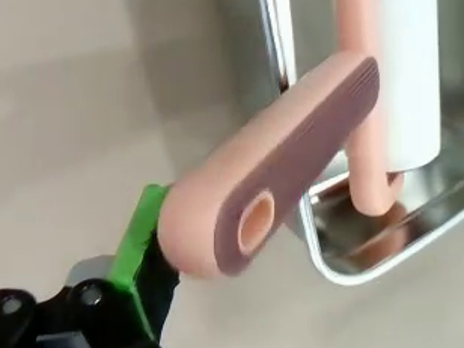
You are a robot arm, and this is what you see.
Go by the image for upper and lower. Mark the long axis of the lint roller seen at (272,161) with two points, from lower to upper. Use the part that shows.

(172,265) and (370,55)

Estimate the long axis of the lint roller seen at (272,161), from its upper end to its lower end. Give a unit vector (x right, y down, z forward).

x=-0.52, y=0.50, z=-0.69

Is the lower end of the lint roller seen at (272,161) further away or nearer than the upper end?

nearer

